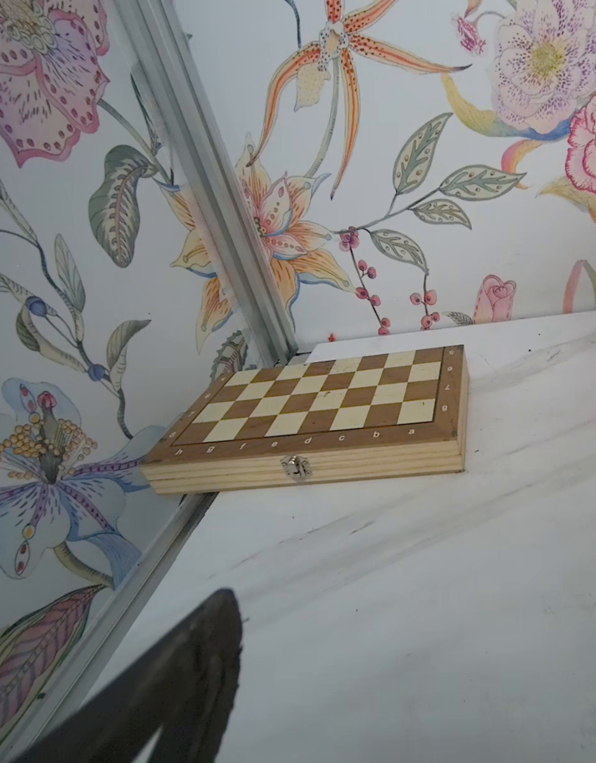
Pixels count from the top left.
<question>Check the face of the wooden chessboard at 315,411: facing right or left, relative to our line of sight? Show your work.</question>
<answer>Normal (right, down, forward): x=-0.33, y=-0.83, z=-0.45
Result: left</answer>
